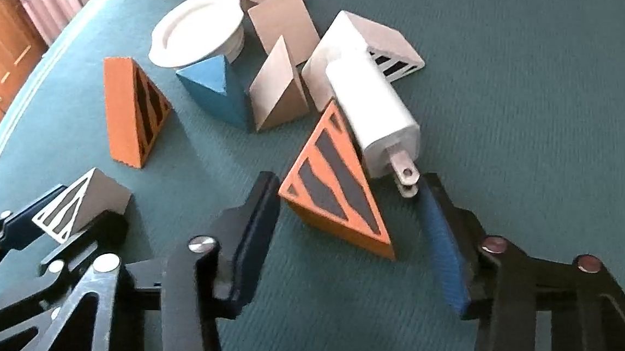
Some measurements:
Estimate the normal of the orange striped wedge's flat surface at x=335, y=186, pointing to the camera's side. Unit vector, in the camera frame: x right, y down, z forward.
x=-0.12, y=-0.37, z=-0.92
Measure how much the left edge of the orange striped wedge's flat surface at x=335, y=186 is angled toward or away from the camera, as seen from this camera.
away from the camera by 4 degrees
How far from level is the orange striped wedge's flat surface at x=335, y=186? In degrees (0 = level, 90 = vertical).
7 degrees
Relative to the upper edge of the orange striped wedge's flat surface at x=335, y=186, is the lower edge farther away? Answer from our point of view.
no
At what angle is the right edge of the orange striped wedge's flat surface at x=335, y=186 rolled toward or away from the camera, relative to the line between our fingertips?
toward the camera by 2 degrees
